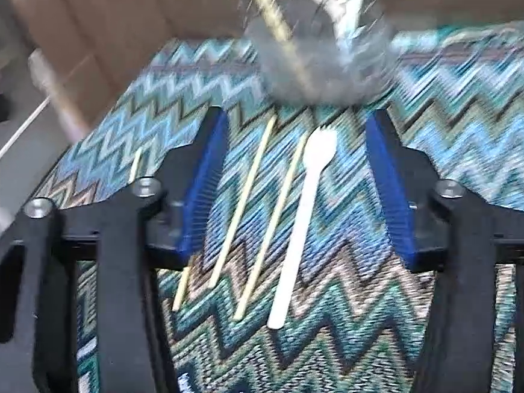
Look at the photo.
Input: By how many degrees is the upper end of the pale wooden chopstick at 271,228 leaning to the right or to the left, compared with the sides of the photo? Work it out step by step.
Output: Ends: upper 304,133; lower 236,320
Result: 20 degrees to the right.
